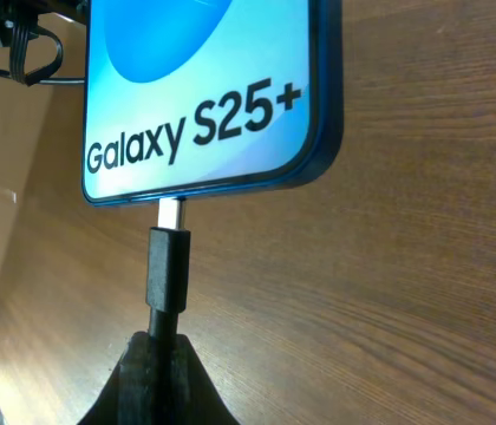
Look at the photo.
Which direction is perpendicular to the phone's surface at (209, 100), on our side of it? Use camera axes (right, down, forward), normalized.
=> x=-0.59, y=-0.07, z=-0.80
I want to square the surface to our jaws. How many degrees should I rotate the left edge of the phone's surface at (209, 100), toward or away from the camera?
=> Turn it 48 degrees toward the camera.
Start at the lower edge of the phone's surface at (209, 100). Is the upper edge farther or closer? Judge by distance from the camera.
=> Farther.
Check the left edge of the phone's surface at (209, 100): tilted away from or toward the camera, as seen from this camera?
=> Away.
